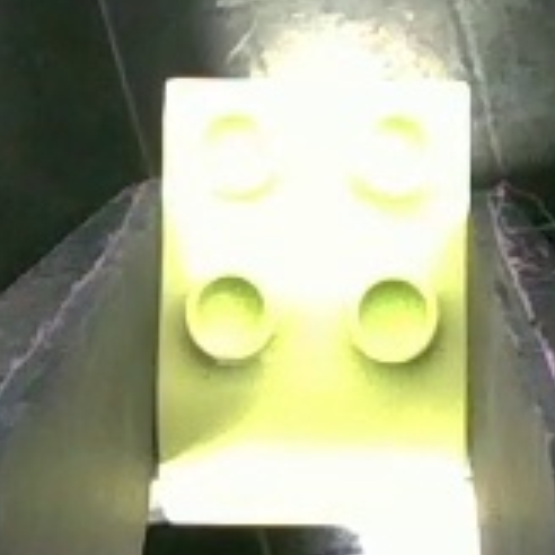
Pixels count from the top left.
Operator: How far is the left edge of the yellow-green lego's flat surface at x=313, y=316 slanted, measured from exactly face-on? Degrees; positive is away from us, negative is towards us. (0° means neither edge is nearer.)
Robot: 4
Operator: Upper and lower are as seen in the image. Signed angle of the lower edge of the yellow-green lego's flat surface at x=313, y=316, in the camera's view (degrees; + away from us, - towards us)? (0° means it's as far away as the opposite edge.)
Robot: 3
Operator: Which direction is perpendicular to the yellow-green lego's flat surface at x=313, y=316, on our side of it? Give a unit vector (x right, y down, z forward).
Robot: [-0.10, 0.02, -0.99]
